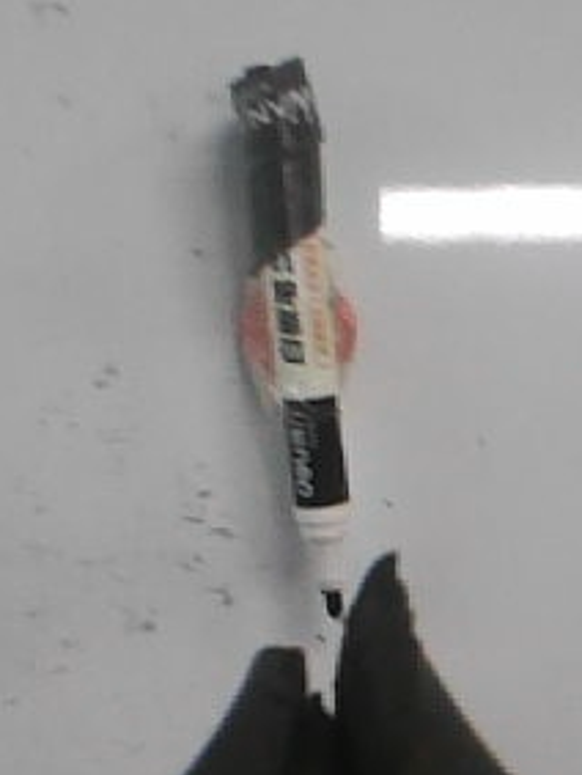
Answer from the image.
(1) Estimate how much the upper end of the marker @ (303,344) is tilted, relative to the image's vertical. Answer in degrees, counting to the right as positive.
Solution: -6
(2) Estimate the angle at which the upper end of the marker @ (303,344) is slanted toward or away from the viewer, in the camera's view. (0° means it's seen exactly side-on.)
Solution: 8 degrees toward the viewer.
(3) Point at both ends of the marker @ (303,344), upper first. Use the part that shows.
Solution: (272,61) and (332,617)
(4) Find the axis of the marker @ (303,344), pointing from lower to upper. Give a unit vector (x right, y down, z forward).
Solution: [-0.11, -0.98, -0.16]
